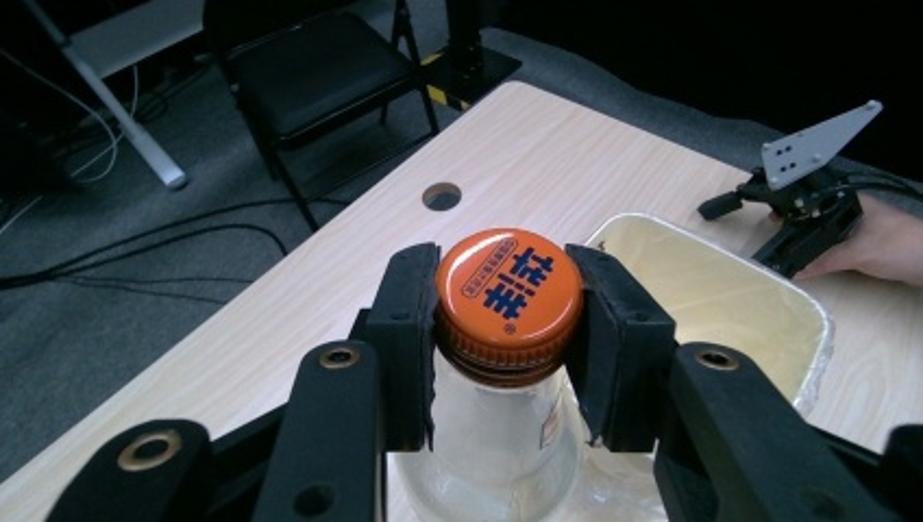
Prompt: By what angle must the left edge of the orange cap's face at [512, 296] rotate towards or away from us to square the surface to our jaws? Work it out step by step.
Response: Normal (right, down, forward): x=-0.02, y=-0.64, z=-0.76
Line between the fingertips: x=1.00, y=0.00, z=0.00
Result: Turn it 1° towards us

